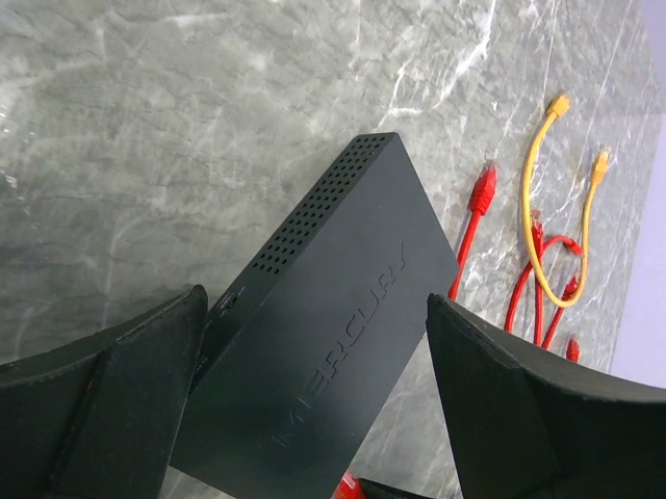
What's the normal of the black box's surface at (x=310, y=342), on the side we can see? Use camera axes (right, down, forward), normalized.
[0.66, 0.10, -0.75]
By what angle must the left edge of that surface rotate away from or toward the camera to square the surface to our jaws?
turn it 41 deg away from the camera
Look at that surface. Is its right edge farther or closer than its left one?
farther
